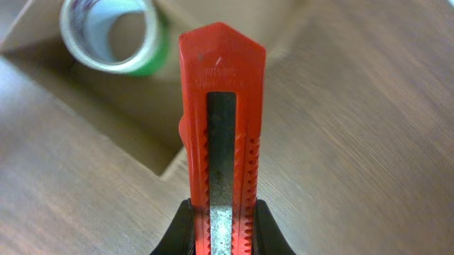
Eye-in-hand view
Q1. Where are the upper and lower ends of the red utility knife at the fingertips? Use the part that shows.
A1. [225, 22] and [220, 254]

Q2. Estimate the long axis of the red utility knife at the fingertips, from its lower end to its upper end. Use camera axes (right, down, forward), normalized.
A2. (0.02, -0.93, -0.37)

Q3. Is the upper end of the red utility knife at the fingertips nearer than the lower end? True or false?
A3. true

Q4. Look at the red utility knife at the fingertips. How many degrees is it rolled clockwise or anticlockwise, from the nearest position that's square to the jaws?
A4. 1 degree clockwise

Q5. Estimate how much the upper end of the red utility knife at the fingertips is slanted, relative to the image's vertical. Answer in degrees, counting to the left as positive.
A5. -1

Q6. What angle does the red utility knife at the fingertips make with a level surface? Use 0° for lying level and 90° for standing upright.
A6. 15 degrees

